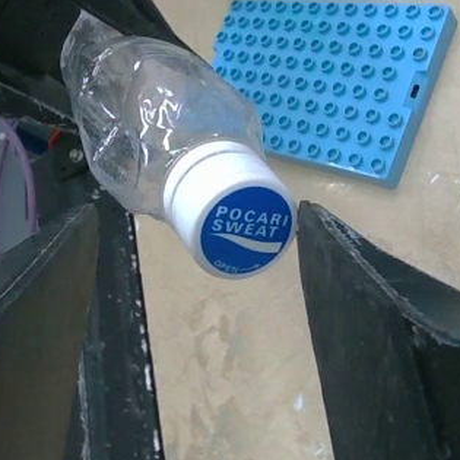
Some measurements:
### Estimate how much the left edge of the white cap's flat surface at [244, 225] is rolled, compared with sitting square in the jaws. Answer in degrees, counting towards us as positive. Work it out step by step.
Normal (right, down, forward): [0.36, 0.47, -0.81]
Line between the fingertips: [1.00, 0.00, 0.05]
Result: 19

